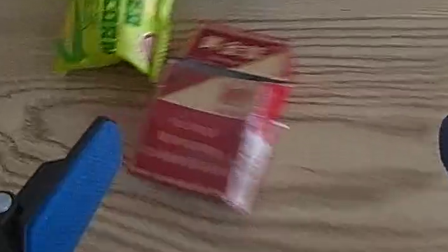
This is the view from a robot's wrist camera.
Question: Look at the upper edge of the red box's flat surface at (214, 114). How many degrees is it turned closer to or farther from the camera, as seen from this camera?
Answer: farther by 23 deg

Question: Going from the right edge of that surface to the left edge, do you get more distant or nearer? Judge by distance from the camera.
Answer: more distant

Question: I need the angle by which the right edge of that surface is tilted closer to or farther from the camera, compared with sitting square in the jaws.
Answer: closer by 3 deg

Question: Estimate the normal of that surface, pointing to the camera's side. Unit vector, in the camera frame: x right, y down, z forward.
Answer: (-0.17, -0.36, -0.92)

